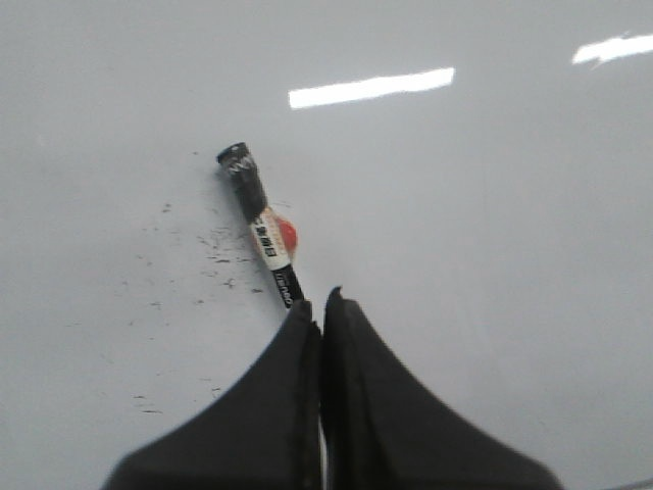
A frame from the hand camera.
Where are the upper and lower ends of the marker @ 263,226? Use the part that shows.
230,146 and 296,304
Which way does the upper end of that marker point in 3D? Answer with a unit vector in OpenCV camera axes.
x=-0.35, y=-0.89, z=-0.30
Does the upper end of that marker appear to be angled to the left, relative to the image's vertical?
Yes.
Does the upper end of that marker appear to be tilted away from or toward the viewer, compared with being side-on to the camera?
Toward.
